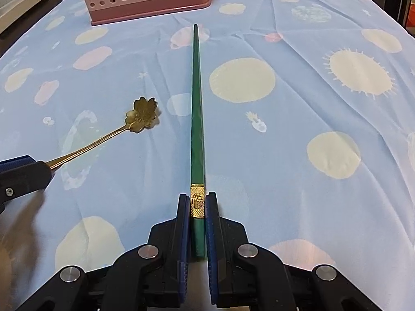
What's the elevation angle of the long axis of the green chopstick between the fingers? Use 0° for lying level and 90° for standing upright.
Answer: 2°
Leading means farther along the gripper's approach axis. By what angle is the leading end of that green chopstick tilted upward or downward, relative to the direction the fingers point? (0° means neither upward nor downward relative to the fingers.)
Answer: up by 34°
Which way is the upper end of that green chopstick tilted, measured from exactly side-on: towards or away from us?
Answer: away
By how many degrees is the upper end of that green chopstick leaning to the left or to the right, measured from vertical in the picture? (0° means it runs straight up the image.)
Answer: left by 1°
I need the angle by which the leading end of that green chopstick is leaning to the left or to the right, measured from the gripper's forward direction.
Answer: left by 1°
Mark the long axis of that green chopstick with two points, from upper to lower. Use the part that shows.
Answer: [195, 24] and [198, 259]
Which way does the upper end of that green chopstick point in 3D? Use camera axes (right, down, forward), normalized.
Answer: (-0.04, -0.79, 0.61)
